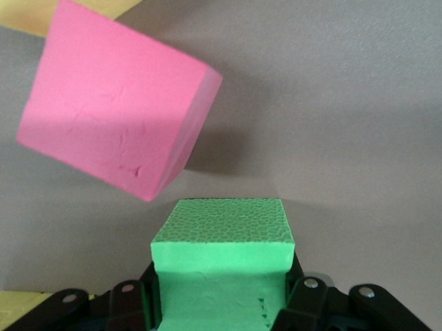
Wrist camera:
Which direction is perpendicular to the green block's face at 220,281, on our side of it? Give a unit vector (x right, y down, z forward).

(-0.09, 0.20, -0.98)

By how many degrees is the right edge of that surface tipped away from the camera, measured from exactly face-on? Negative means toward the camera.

-6

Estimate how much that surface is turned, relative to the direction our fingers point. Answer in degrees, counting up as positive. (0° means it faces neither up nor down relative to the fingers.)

-2

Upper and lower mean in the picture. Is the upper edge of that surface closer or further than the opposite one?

closer

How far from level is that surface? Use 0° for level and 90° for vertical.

2°

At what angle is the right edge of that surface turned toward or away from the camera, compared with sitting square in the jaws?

1° toward

